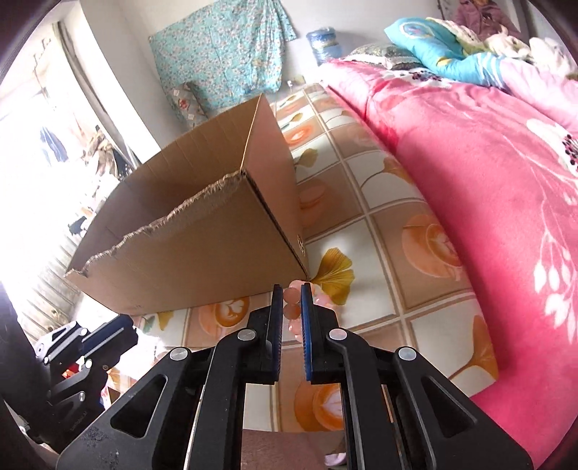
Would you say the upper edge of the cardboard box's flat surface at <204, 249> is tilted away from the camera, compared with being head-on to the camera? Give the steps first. Normal (right, down, forward): (0.07, 0.73, -0.68)
Result: no
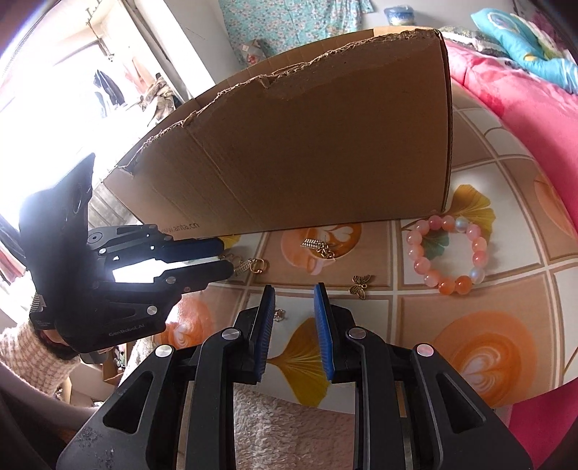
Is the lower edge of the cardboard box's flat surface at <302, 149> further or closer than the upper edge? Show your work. Normal (right, down, forward): (-0.19, 0.79, -0.58)
Result: further
